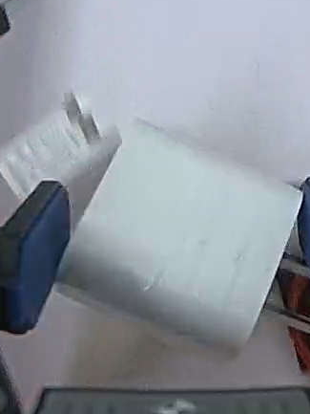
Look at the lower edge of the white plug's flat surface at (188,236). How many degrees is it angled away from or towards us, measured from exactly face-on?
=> Towards by 19°
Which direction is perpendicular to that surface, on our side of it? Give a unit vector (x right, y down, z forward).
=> x=-0.01, y=-0.37, z=-0.93
